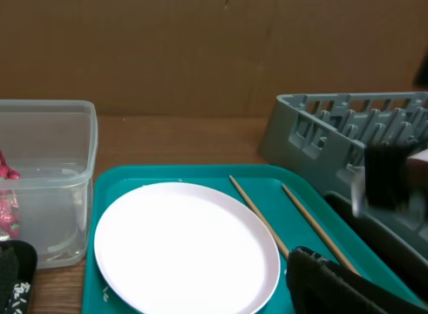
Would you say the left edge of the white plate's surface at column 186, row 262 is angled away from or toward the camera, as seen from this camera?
Toward the camera.
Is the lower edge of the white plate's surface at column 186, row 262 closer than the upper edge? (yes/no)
Yes.
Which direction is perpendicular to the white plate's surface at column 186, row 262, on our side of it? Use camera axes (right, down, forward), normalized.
[0.19, -0.85, -0.50]
